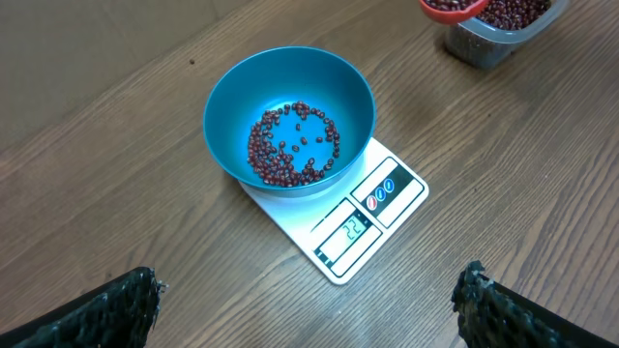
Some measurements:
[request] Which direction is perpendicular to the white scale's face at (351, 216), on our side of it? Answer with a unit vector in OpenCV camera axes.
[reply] [0.01, -0.36, -0.93]
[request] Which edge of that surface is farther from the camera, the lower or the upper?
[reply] upper
